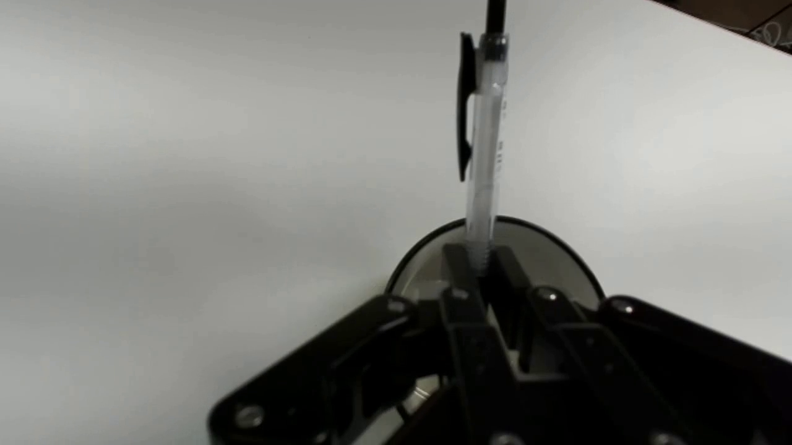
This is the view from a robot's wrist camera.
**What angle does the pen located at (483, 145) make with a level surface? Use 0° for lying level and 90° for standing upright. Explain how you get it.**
Ends: upper (489, 0); lower (478, 275)
Axis, lower to upper (right, down, forward): [-0.03, -0.93, -0.36]
Up: [0.13, -0.24, -0.96]
Result: 34°

